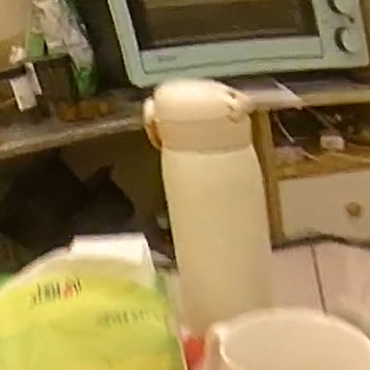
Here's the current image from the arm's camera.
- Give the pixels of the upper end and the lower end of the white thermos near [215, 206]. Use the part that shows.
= [191, 78] and [229, 335]
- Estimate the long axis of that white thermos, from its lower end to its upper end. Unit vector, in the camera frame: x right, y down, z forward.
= (-0.12, -0.97, -0.22)
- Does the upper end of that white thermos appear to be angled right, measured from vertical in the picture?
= nope
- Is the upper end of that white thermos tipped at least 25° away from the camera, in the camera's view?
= nope
